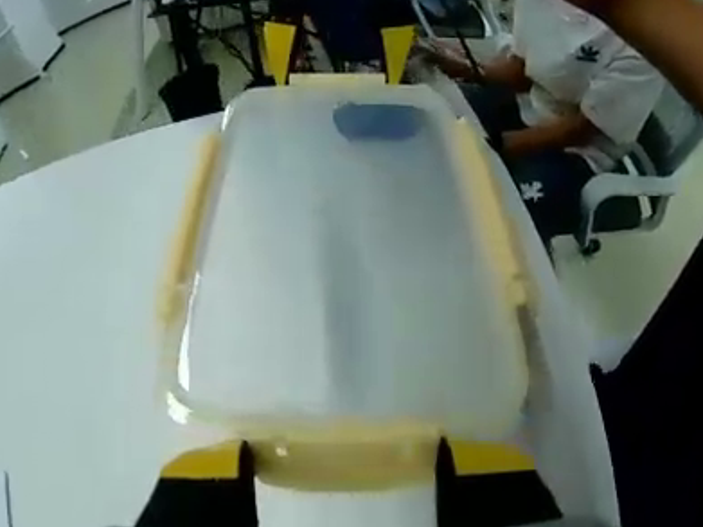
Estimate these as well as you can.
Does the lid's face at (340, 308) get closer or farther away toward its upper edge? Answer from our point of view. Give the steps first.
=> Normal (right, down, forward): x=0.03, y=-0.50, z=-0.86
Result: farther away
